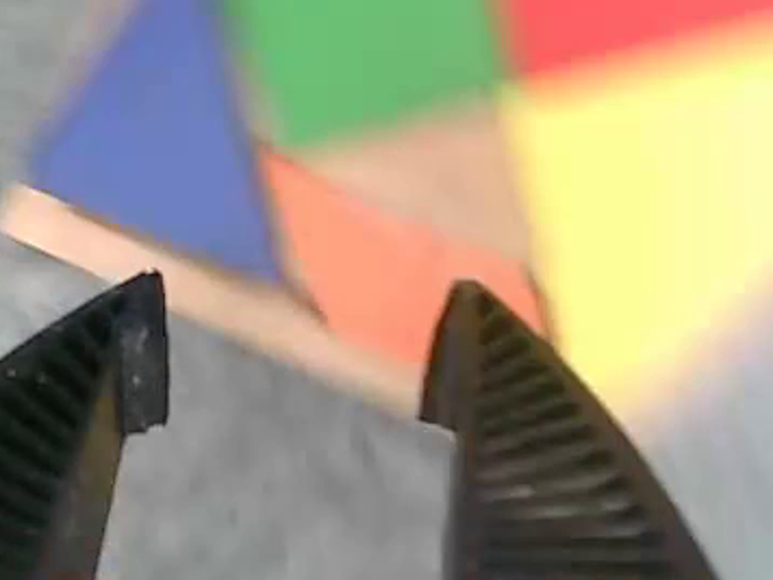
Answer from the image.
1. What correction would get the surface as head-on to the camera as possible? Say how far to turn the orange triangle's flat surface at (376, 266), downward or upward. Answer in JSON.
{"turn": "up", "degrees": 34}
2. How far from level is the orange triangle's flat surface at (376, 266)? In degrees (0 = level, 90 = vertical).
3°
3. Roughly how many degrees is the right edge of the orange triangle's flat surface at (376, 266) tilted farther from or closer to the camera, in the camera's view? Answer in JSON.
{"direction": "closer", "degrees": 1}
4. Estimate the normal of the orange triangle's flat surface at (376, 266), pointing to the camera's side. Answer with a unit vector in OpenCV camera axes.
[0.00, 0.58, -0.81]
